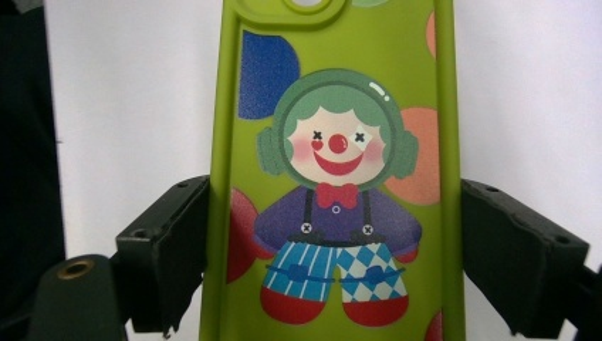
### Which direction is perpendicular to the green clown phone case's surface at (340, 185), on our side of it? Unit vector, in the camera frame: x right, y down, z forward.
(0.01, -0.15, -0.99)

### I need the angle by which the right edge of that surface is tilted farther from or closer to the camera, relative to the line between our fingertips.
0°.

